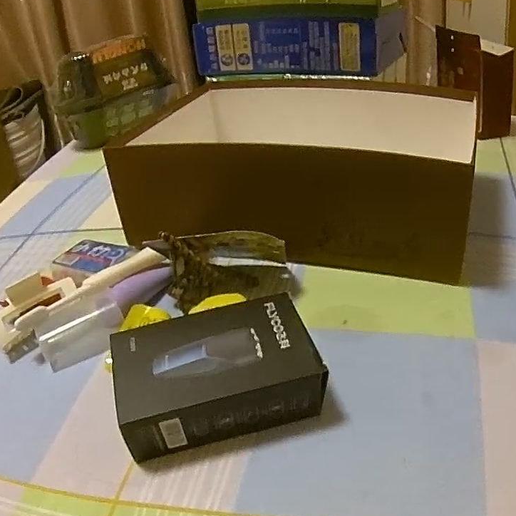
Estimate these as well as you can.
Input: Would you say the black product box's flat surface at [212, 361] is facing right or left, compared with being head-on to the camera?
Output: left
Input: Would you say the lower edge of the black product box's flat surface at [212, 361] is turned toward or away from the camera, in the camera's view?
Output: toward
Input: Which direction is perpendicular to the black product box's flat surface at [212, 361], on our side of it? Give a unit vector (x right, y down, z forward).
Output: x=-0.07, y=-0.80, z=-0.59
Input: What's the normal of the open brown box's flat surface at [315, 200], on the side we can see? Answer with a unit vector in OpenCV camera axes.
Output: x=-0.35, y=0.55, z=-0.76
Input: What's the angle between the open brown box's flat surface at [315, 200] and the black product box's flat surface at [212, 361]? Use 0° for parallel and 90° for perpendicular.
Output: 88 deg
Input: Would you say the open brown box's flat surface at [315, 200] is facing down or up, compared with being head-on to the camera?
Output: down
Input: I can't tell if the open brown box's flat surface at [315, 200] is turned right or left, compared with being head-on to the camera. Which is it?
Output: left
